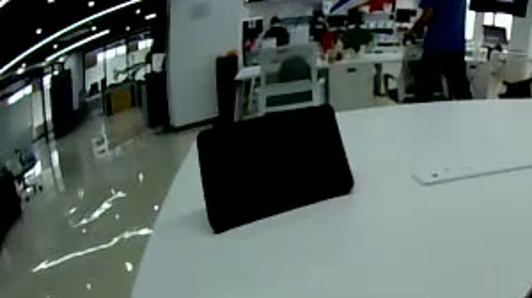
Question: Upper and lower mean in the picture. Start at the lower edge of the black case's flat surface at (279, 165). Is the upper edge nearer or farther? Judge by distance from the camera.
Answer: Farther.

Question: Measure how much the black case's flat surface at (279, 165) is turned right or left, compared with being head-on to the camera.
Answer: Right by 4°.

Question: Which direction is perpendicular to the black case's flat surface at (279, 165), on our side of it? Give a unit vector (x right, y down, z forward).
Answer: [0.03, -0.32, -0.95]

